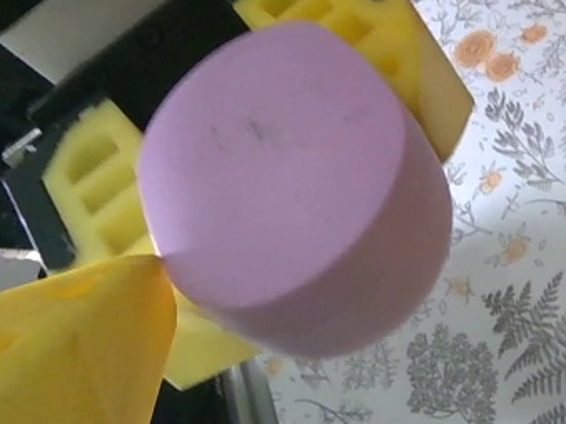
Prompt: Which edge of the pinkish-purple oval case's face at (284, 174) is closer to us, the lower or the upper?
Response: lower

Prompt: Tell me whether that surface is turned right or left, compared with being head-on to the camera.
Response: left

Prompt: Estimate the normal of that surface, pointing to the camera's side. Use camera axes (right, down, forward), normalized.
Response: [-0.53, -0.47, -0.71]

